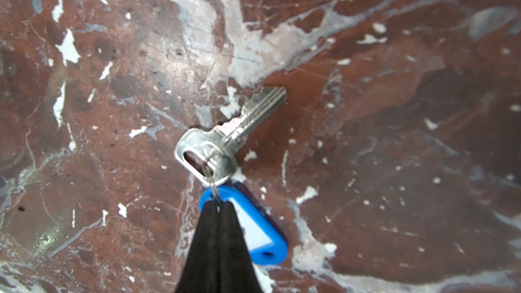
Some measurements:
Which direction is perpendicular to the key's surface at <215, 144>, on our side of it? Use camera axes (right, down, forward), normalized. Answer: (-0.12, 0.57, -0.81)
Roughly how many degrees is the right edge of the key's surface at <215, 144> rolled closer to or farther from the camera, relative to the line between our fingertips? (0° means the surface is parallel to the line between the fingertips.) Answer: Closer by 16 deg
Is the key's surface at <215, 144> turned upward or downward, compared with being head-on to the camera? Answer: Down
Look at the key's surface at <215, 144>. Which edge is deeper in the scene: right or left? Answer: Left
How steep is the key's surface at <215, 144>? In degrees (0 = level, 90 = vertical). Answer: 5 deg
